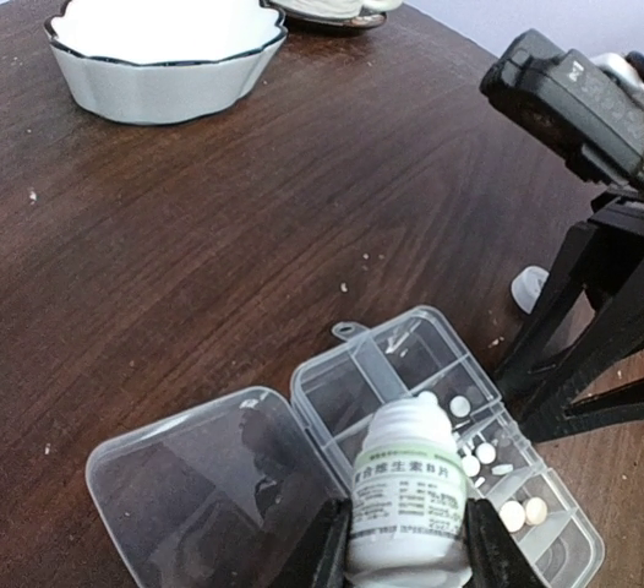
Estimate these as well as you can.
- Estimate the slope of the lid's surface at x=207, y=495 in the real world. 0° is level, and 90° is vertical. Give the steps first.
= Normal (right, down, forward): (0.24, -0.53, -0.81)
Up: (0.24, -0.54, -0.81)
Result: 0°
